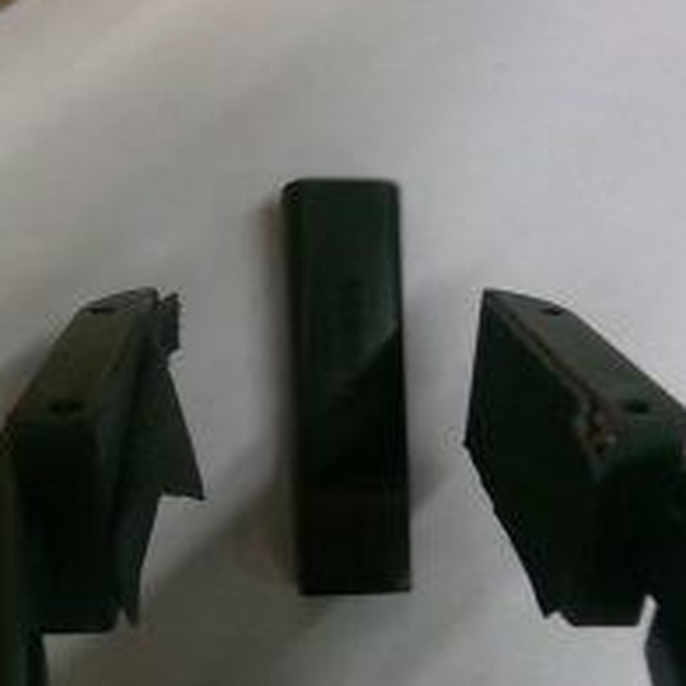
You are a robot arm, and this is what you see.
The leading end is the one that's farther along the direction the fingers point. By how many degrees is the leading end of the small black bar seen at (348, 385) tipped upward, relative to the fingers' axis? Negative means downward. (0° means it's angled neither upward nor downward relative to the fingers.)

67

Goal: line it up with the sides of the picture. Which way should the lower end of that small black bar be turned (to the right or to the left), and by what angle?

turn it 3 degrees left

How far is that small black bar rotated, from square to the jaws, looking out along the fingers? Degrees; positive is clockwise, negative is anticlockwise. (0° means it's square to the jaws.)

-2

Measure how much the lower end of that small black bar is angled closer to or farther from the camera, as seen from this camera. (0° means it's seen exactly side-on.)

7 degrees closer

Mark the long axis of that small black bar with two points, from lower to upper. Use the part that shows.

(358, 591) and (338, 177)

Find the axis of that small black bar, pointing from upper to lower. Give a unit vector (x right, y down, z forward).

[0.05, 0.99, -0.16]

